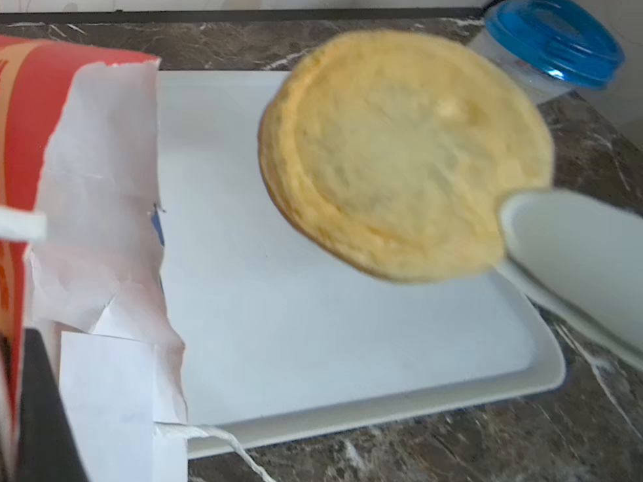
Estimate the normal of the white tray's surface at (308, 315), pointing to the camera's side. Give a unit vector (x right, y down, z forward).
x=0.62, y=-0.39, z=-0.69

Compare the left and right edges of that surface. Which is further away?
right

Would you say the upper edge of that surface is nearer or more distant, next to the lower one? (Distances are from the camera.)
more distant

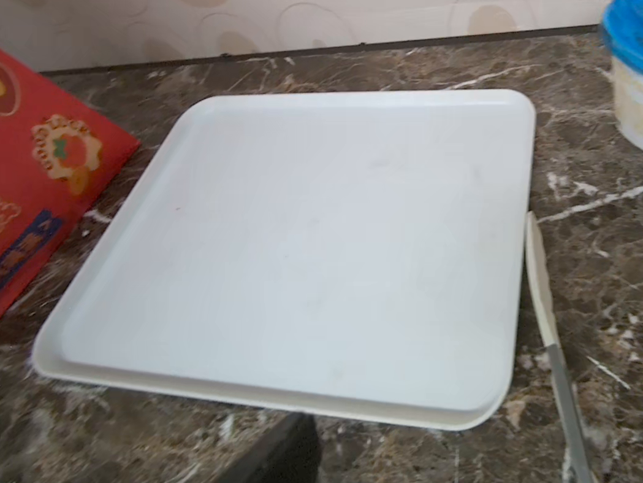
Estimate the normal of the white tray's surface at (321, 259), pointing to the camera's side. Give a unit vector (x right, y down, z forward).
x=-0.48, y=-0.45, z=-0.75

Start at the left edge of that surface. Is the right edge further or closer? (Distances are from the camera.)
closer

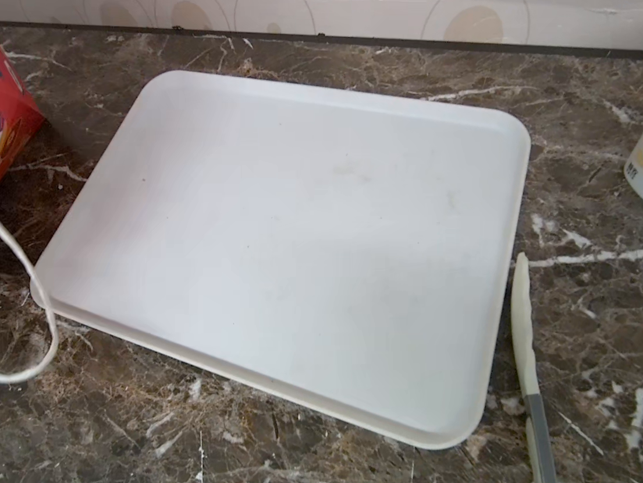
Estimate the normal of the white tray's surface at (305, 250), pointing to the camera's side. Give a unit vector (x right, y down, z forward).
x=-0.11, y=-0.52, z=-0.85

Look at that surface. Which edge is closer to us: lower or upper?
lower

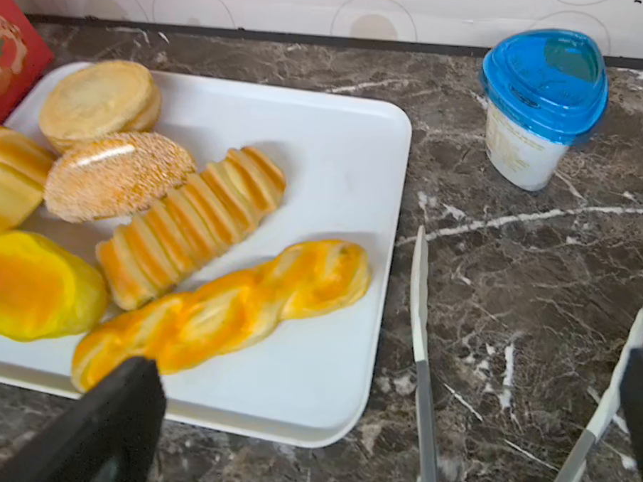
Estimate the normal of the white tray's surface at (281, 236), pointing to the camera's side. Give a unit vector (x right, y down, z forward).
x=-0.13, y=-0.44, z=-0.89

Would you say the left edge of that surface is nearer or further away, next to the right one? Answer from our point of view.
further away

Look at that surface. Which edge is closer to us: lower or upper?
lower

